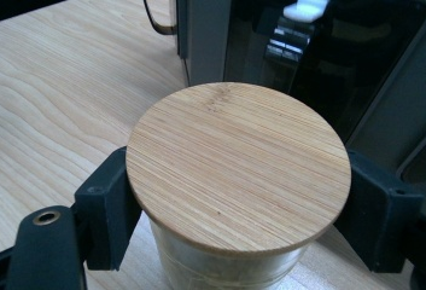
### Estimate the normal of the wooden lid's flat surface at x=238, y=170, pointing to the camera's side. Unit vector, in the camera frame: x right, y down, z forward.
x=0.03, y=-0.66, z=-0.75

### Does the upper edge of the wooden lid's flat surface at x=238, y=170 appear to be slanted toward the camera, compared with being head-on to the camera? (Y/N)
N

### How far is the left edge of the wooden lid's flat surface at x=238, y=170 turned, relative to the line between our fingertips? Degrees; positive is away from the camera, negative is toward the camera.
-1

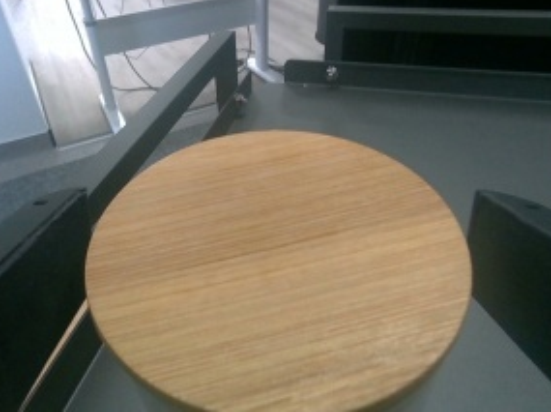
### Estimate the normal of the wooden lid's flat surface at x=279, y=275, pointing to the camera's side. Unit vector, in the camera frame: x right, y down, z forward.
x=0.00, y=-0.74, z=-0.67

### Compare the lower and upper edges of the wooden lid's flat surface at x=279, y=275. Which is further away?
Upper

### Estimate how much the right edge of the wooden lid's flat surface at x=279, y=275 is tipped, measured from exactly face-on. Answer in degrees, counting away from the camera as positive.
1

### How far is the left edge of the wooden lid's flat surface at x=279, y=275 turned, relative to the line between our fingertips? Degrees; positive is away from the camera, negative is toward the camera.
3

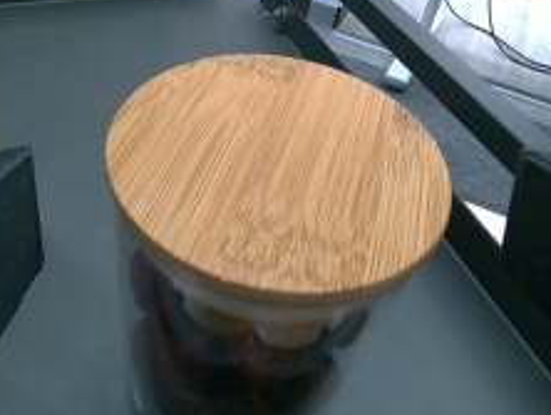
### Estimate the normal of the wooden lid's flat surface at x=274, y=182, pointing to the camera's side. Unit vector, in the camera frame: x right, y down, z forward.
x=0.16, y=-0.67, z=-0.73

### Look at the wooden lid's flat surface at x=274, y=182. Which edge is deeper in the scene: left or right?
Right

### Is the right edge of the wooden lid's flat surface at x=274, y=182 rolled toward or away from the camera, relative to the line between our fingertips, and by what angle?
Away by 5 degrees

